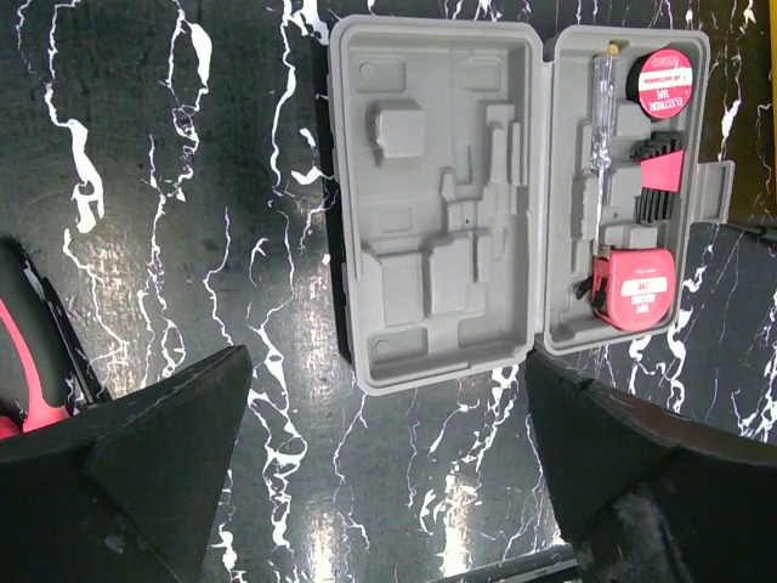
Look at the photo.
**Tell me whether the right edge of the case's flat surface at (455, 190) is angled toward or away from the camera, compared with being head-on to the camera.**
away

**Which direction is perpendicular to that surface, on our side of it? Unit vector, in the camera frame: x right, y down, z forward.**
x=0.26, y=0.22, z=-0.94

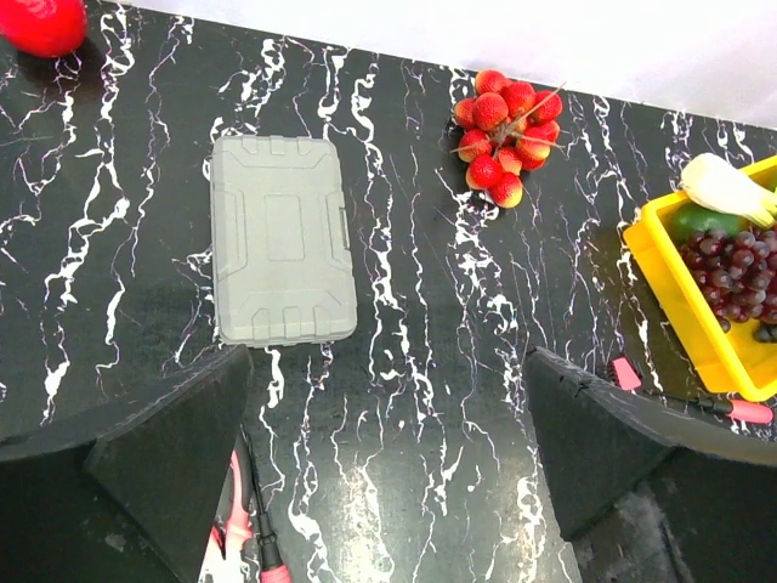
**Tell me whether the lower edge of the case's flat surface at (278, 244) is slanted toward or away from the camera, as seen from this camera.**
toward

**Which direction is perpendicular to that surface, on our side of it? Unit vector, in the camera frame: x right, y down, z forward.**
x=0.26, y=-0.30, z=-0.92

